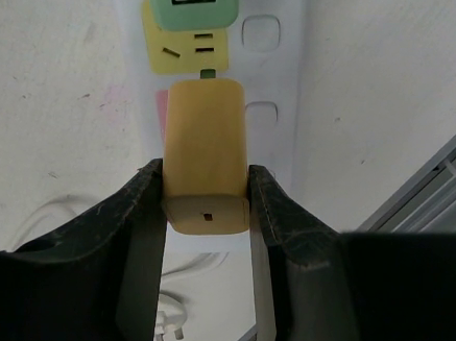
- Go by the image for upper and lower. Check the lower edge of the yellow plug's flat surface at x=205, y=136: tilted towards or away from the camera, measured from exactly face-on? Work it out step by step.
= Normal (right, down, forward): (0.00, -0.39, -0.92)
Result: Towards.
